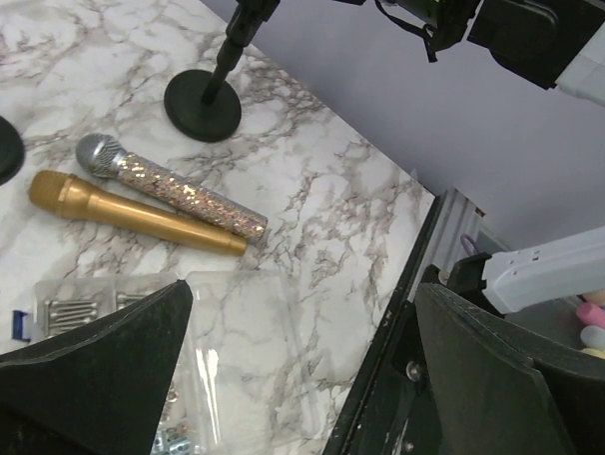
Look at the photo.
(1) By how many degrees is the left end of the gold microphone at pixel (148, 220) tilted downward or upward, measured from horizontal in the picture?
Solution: 16° upward
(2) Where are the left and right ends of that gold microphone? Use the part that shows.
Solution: (30, 186) and (245, 248)
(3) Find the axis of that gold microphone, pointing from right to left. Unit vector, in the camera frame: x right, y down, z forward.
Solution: x=-0.88, y=-0.29, z=-0.38
